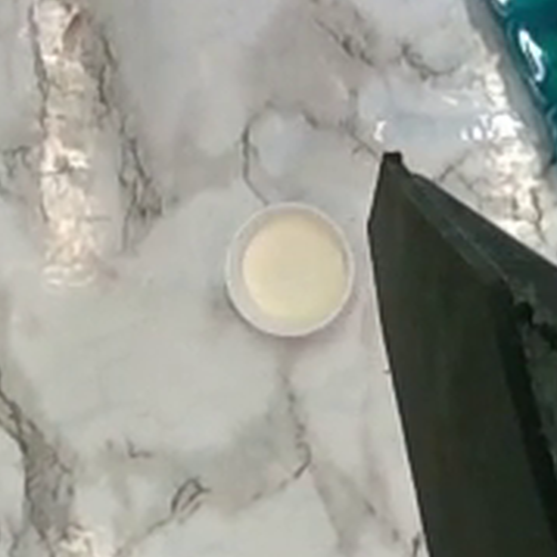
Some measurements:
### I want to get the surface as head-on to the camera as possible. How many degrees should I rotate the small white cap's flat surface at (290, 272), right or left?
Turn it right by 5°.

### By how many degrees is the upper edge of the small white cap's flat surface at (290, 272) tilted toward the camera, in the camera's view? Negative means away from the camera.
-4

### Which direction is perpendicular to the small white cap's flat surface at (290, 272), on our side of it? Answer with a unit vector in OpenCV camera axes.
x=-0.10, y=-0.07, z=-0.99

